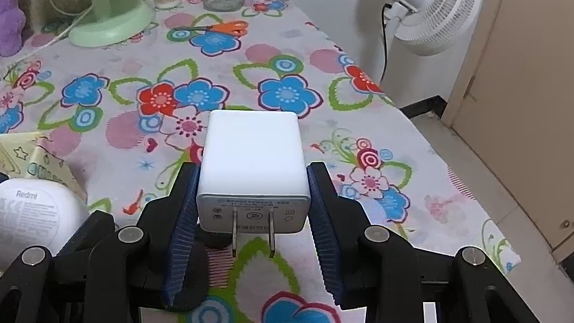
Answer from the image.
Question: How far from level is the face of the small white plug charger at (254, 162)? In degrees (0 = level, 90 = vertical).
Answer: 3°

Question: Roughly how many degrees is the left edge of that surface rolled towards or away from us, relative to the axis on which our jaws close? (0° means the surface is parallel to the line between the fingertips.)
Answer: towards us by 1°

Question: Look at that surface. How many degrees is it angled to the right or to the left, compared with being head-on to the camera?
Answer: to the right by 2°

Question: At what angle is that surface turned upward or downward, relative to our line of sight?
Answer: upward by 40°

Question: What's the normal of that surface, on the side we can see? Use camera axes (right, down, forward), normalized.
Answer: (0.09, -0.64, -0.76)

